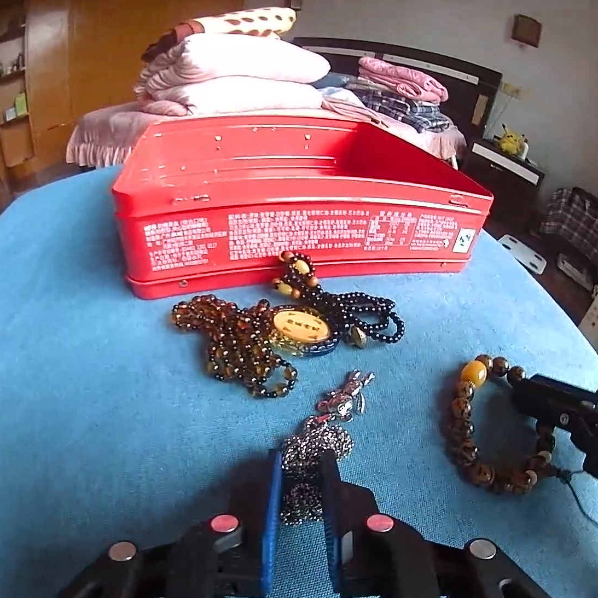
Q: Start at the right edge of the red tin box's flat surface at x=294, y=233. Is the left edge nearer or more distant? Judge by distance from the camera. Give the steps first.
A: Normal (right, down, forward): [0.28, 0.62, -0.73]
Result: Nearer.
